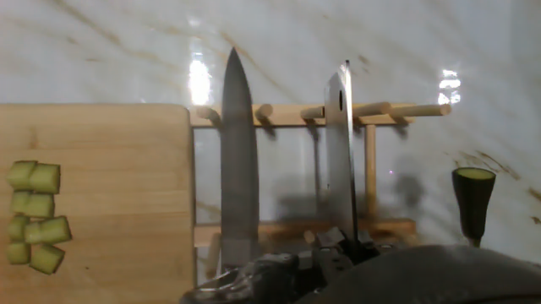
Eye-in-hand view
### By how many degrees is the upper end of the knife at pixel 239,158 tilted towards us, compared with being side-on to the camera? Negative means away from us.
5

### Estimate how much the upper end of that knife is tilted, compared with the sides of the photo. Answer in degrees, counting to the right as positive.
-2

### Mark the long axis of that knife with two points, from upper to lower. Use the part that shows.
235,48 and 242,268

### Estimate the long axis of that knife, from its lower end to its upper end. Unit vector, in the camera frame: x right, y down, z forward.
[-0.03, -1.00, -0.07]

